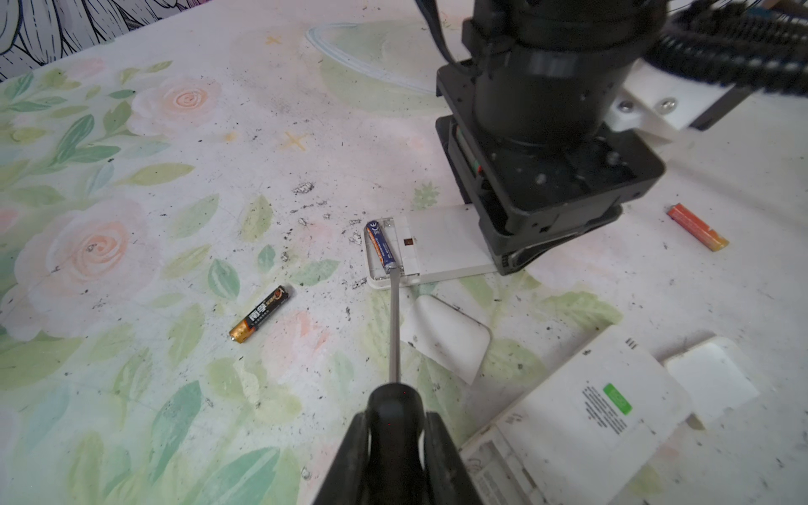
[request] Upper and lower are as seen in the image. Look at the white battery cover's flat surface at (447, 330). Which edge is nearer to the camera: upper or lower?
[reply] lower
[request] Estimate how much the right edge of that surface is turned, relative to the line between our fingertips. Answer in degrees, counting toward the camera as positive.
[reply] -3
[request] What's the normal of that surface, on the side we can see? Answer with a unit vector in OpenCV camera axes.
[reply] x=0.07, y=-0.59, z=-0.80
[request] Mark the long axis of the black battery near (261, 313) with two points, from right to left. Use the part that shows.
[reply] (286, 288) and (232, 340)
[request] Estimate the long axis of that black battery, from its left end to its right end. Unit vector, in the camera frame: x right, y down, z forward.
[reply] x=0.65, y=-0.66, z=0.39
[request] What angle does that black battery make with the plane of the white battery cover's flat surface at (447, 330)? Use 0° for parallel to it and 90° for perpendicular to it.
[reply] 7 deg
